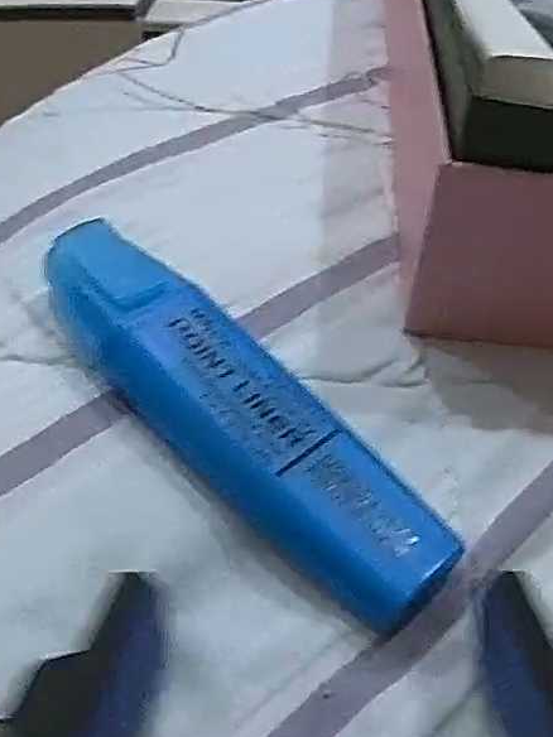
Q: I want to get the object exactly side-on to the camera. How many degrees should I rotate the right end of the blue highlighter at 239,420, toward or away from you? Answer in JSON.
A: {"turn": "away", "degrees": 25}
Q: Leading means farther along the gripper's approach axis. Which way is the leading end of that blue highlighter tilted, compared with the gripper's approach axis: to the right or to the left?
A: Left.
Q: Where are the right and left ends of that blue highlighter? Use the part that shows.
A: 429,596 and 53,241
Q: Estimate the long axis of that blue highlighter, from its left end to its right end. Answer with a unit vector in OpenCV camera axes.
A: (0.69, 0.61, -0.39)
